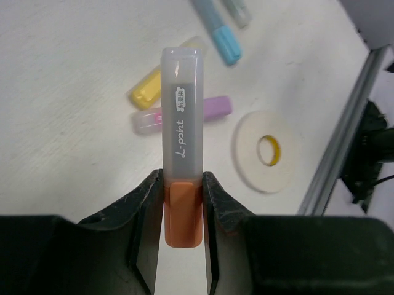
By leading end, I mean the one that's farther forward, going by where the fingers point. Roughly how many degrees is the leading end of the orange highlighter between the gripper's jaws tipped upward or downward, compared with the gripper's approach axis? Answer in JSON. {"direction": "up", "degrees": 42}
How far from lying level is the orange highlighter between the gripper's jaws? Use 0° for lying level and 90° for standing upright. 10°
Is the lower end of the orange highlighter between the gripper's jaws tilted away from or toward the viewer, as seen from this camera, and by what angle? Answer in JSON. {"direction": "away", "degrees": 3}
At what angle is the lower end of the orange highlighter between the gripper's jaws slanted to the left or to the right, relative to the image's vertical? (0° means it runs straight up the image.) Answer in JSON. {"direction": "right", "degrees": 1}
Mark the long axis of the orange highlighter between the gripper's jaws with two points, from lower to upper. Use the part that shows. (184, 247) and (181, 47)
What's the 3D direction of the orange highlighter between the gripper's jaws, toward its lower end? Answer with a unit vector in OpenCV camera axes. [0.01, 1.00, 0.04]
